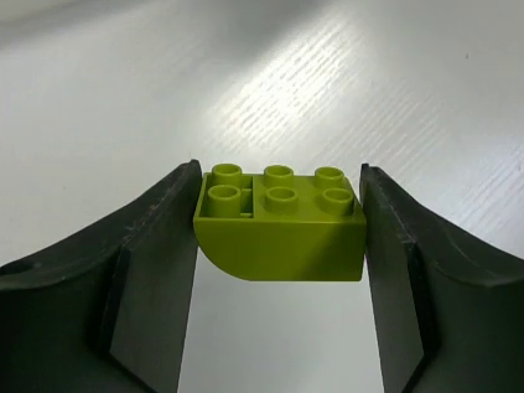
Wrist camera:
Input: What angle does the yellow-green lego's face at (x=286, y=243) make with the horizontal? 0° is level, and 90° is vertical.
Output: 30°
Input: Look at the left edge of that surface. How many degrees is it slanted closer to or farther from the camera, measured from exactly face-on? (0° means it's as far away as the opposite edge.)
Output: 5° closer
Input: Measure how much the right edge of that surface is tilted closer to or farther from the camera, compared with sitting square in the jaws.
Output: 5° farther
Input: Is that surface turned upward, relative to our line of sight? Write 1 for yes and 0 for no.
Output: 0
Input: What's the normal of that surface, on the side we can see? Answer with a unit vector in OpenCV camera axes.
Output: [0.02, 0.51, -0.86]
